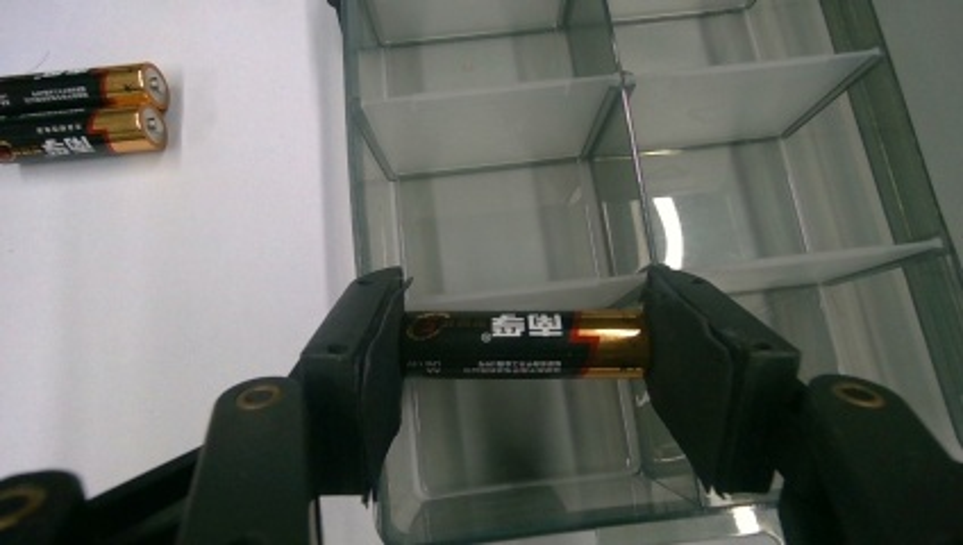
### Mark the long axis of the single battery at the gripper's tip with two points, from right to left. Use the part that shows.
(x=646, y=345) and (x=402, y=346)

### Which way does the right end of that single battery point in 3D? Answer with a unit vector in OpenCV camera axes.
(1.00, -0.02, -0.08)

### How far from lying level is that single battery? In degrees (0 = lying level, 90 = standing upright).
4°

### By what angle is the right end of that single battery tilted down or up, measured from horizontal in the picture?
0°

